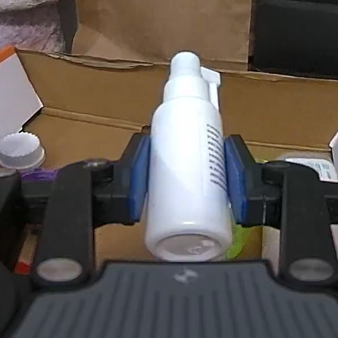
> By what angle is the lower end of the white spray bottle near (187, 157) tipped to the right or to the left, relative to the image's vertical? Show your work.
Ends: lower (187, 261); upper (187, 52)
Result: 0 degrees
